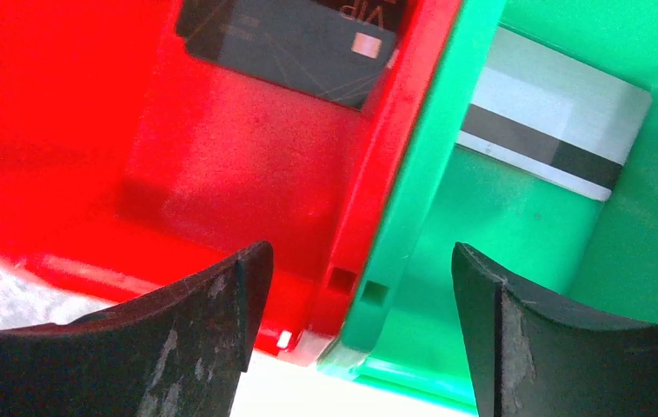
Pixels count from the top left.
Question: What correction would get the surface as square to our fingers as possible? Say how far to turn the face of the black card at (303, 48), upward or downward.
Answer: Turn it 42 degrees downward

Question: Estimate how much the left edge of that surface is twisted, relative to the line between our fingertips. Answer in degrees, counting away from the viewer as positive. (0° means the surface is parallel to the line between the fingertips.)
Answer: -2

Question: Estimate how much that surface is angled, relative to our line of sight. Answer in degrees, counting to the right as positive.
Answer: -8

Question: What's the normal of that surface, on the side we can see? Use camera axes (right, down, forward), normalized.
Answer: [-0.08, 0.15, -0.99]

